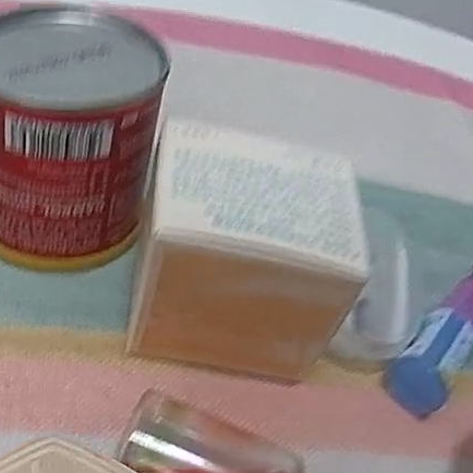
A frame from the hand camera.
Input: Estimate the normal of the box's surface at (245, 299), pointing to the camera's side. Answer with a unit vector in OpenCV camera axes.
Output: x=-0.01, y=0.71, z=-0.71
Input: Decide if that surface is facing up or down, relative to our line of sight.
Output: down
